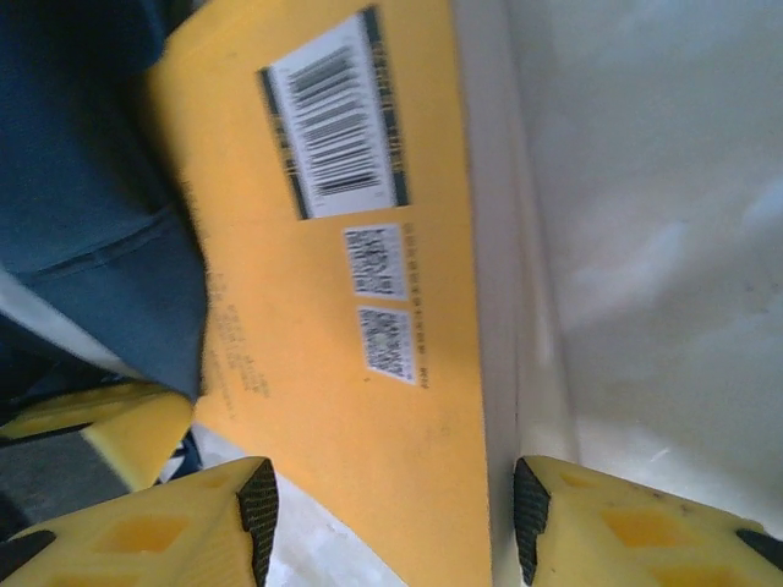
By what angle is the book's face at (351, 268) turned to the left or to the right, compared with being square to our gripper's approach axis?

43° left

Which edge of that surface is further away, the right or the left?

left

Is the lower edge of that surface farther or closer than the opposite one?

farther

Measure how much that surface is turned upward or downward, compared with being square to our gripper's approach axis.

0°

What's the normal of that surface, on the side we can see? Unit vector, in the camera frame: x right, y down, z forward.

[-0.68, 0.32, -0.66]

